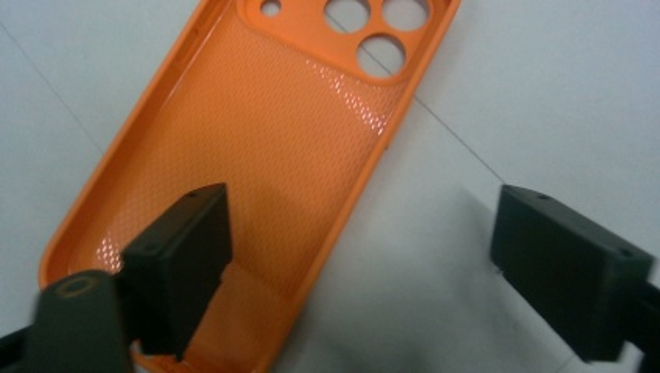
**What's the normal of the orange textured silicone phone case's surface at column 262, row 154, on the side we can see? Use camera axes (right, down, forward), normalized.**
[0.00, -0.16, -0.99]

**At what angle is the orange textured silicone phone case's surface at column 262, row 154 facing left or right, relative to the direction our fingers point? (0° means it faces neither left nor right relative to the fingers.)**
left by 1°

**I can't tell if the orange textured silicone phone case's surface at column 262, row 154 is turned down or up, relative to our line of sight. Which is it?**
up

